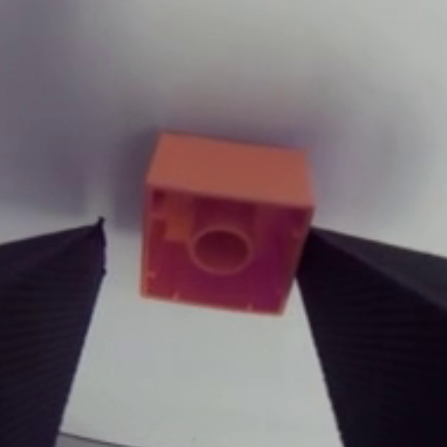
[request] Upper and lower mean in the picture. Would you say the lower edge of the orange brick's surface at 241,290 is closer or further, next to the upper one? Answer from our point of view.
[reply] Further.
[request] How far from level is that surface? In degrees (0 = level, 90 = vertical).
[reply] 5°.
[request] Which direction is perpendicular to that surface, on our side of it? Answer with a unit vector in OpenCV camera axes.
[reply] x=-0.03, y=0.57, z=-0.82
